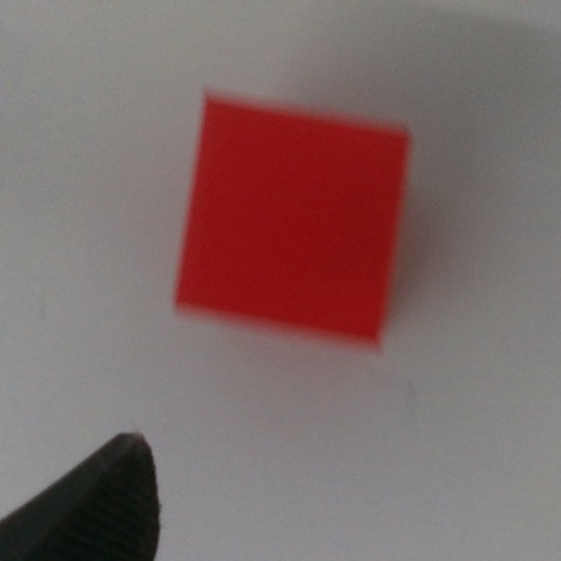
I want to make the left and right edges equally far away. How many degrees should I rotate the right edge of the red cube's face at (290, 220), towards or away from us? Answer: Turn it away from us by 5°.
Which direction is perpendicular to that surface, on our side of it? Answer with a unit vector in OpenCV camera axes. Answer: [-0.11, 0.01, -0.99]
